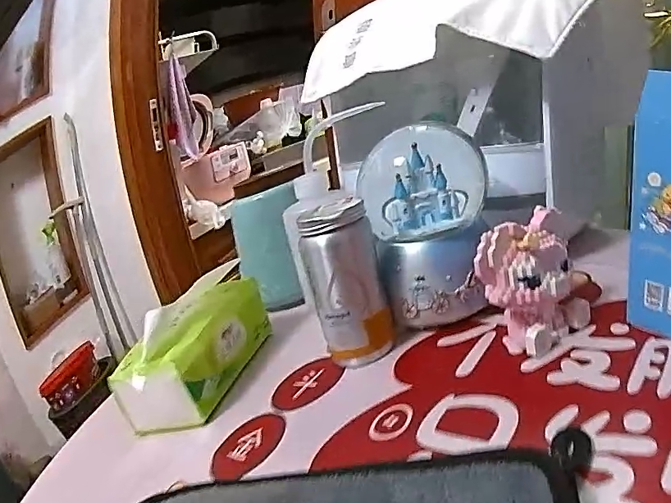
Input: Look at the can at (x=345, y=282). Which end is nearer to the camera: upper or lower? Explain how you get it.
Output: Ends: upper (x=329, y=200); lower (x=365, y=364)
Axis, lower to upper (right, down, forward): [-0.25, -0.96, -0.16]
Result: upper
